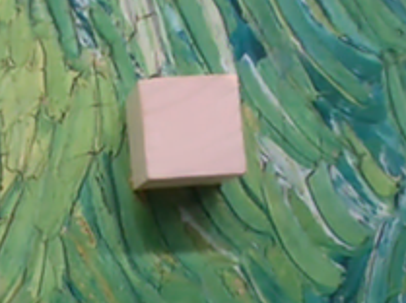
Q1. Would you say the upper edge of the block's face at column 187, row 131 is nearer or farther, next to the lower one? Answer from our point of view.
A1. farther

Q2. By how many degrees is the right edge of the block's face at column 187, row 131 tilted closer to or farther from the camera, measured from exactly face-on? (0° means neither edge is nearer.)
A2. 12 degrees farther

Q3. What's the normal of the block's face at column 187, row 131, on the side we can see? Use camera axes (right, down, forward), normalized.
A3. (0.22, -0.16, -0.96)

